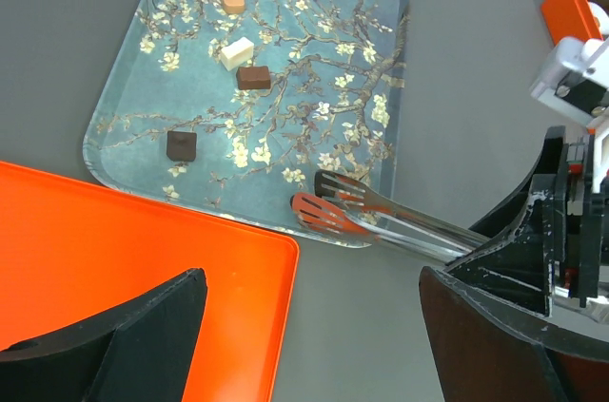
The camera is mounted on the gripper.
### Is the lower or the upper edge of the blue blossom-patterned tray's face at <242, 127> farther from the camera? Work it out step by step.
Normal (right, down, forward): [0.26, -0.33, -0.91]
Result: The upper edge.

